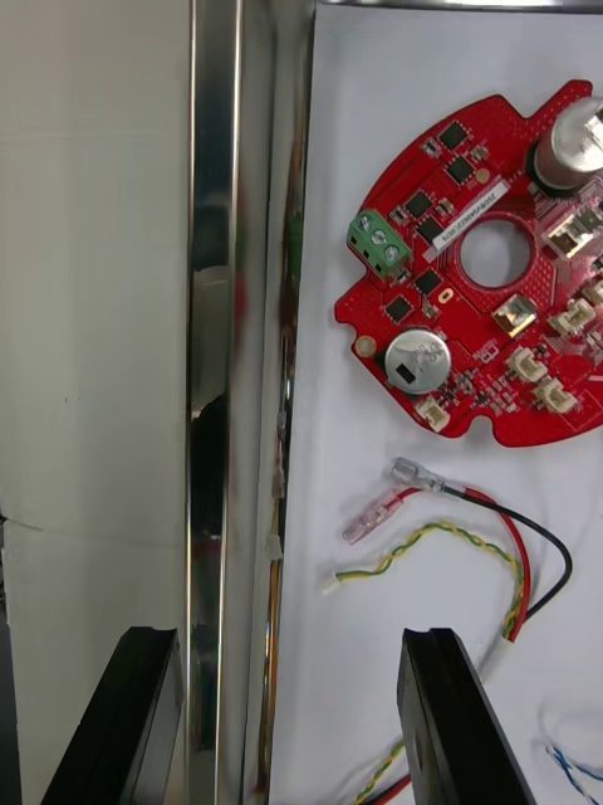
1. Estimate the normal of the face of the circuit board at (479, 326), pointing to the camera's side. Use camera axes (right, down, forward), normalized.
(-0.18, 0.12, -0.98)
